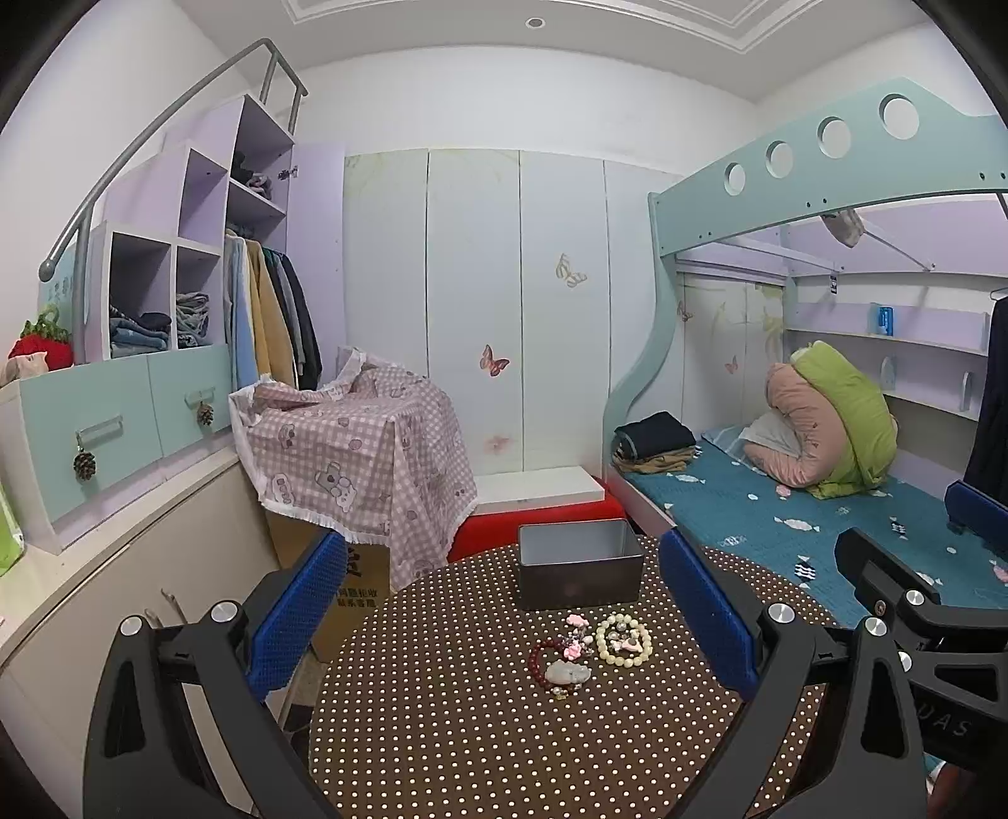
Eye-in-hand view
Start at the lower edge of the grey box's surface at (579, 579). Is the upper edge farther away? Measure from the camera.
no
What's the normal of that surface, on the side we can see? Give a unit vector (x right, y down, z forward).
(-0.02, 0.20, -0.98)
